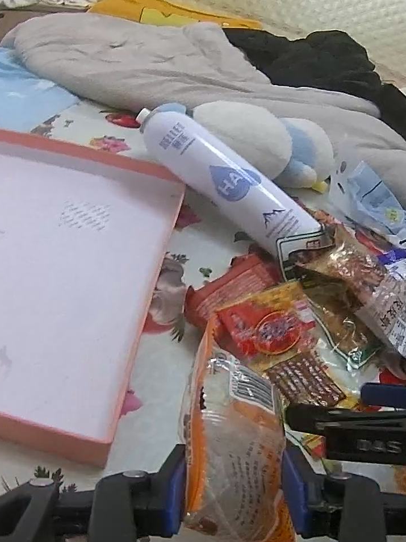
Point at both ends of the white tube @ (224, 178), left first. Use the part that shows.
(139, 113) and (306, 248)
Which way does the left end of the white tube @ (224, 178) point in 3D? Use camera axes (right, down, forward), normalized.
x=-0.76, y=-0.65, z=0.08
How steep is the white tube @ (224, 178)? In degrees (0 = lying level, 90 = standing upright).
13°.
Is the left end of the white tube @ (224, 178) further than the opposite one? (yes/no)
Yes.
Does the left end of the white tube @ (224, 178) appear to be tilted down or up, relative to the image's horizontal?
Up.
